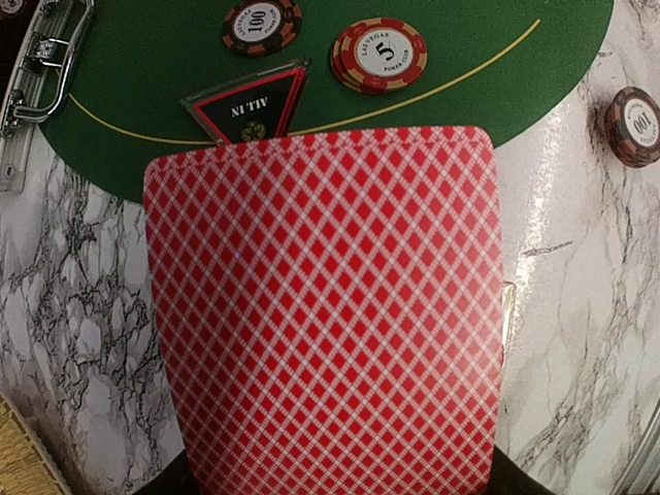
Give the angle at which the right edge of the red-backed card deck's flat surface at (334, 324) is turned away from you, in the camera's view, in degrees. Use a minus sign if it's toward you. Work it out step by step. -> Normal (right, down, forward): x=-0.07, y=0.04, z=-1.00
Result: -3
